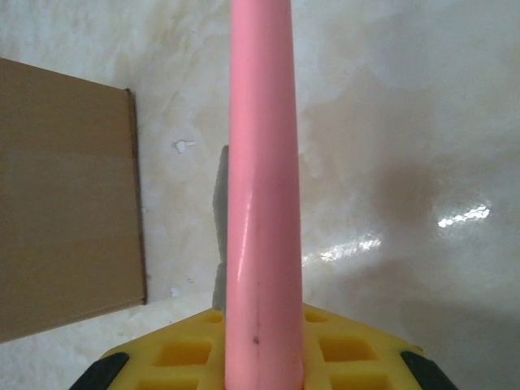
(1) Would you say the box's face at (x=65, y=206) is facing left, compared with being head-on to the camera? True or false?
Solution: false
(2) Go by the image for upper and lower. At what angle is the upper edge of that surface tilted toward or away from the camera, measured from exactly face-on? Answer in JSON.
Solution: {"direction": "away", "degrees": 6}
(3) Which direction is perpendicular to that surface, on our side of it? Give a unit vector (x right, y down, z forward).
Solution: [0.77, -0.13, -0.63]
